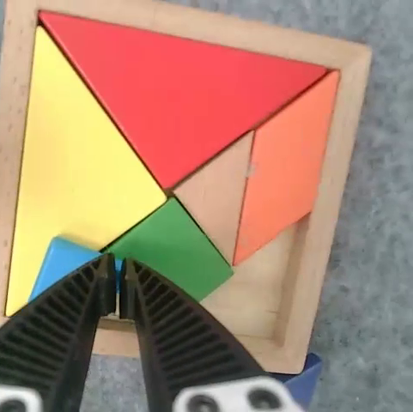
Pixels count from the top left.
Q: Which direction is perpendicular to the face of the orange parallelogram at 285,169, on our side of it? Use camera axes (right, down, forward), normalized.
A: (0.25, 0.11, -0.96)
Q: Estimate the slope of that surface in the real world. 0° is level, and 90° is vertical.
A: 0°
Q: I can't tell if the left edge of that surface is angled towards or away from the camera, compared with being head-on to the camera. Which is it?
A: towards the camera
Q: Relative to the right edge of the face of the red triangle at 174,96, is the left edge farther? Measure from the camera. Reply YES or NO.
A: NO
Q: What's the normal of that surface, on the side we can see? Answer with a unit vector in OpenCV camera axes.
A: (0.24, 0.10, -0.97)
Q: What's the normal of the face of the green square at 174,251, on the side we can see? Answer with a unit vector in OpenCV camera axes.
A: (0.21, 0.12, -0.97)
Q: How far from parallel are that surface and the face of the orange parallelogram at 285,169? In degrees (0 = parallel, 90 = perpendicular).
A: 2°
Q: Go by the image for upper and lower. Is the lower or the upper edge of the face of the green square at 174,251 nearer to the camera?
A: the upper edge
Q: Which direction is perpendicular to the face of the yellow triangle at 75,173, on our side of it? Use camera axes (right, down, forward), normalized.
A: (0.24, 0.11, -0.97)
